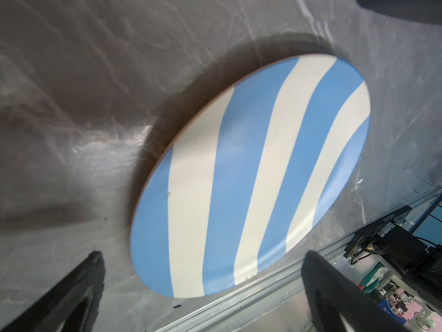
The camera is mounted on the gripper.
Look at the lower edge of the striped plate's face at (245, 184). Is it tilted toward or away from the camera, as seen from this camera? Away.
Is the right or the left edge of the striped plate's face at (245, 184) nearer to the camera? Left.
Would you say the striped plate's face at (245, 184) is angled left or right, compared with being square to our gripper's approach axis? Right.
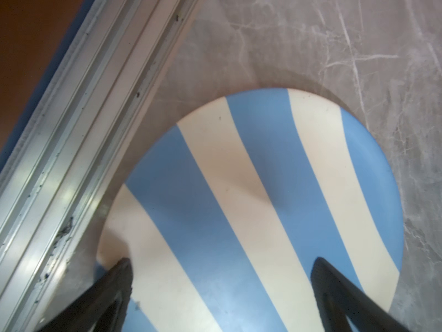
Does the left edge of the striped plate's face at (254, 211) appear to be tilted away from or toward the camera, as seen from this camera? Toward.
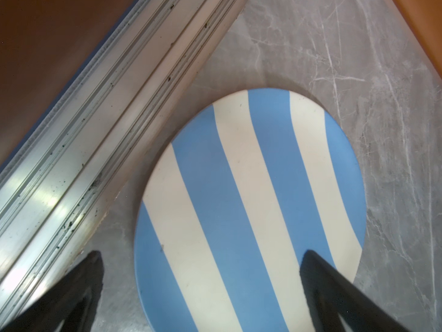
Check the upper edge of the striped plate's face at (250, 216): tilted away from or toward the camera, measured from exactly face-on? Toward.
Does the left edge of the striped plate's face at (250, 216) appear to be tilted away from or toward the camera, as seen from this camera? Toward.
